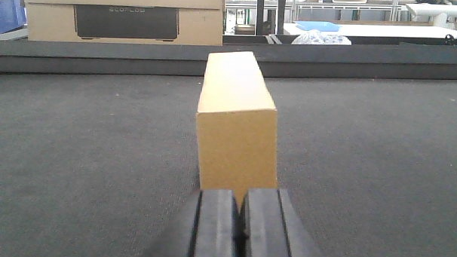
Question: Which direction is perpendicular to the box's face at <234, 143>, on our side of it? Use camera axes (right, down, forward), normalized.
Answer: x=0.07, y=0.76, z=-0.64

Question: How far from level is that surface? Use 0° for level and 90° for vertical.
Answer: 62°

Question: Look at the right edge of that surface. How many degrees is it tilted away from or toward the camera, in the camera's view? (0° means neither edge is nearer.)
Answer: 7° away

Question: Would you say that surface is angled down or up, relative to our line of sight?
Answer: down

